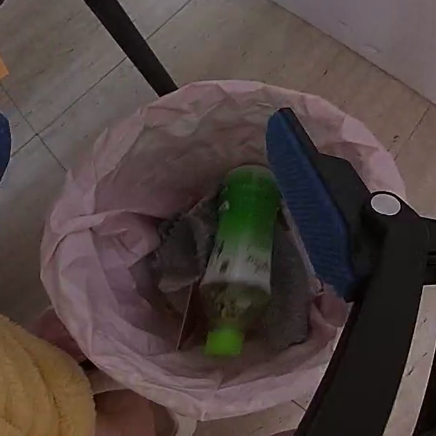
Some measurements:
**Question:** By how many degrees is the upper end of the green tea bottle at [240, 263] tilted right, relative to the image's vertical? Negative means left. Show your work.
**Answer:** Ends: upper [255, 166]; lower [220, 357]
Result: 11

